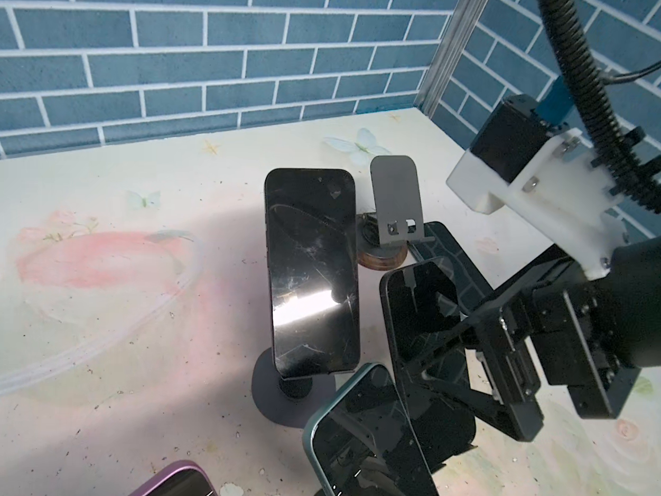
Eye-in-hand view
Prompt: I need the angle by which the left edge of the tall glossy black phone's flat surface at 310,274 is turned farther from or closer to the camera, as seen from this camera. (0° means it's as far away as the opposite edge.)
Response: 14 degrees closer to the camera

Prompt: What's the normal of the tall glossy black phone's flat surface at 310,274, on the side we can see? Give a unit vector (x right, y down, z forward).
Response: x=0.29, y=-0.16, z=-0.94

